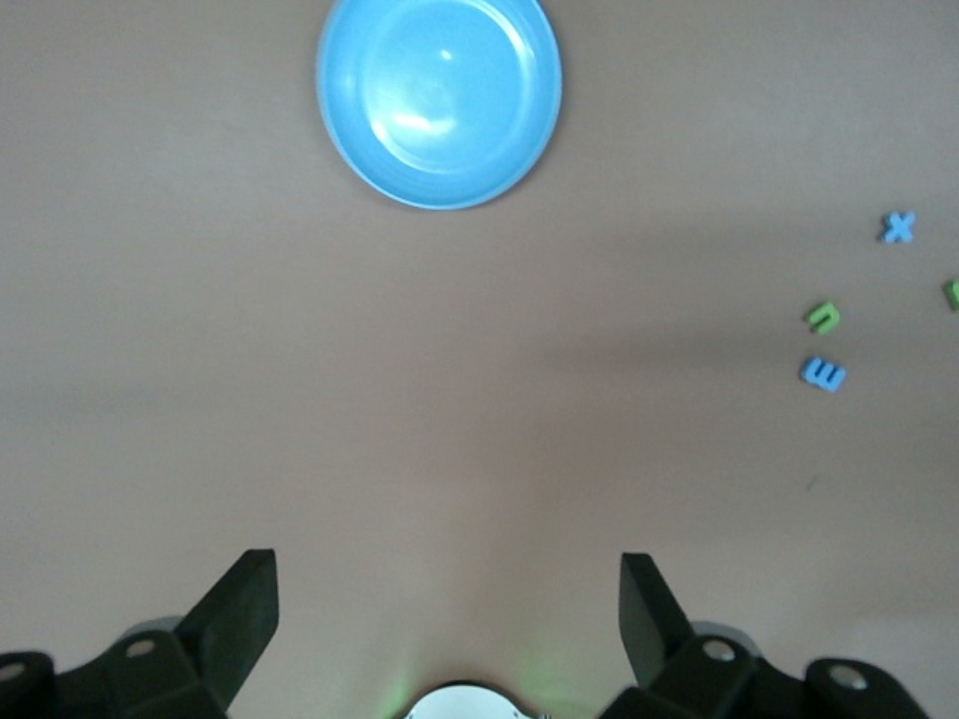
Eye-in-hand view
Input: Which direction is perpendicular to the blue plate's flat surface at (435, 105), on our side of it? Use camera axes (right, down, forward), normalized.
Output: x=-0.02, y=0.27, z=-0.96
